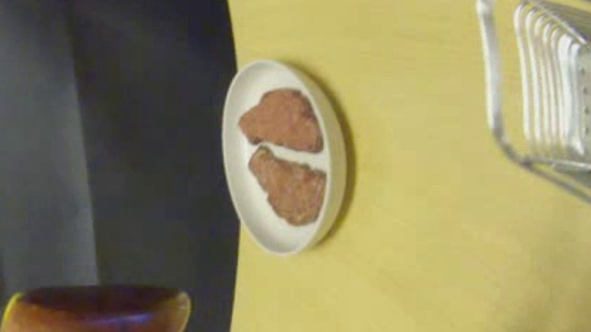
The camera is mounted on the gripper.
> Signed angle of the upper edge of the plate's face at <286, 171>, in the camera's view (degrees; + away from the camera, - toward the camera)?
-7
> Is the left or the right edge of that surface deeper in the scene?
the left edge
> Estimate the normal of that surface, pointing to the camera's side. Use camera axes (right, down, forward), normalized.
x=-0.82, y=0.06, z=-0.57
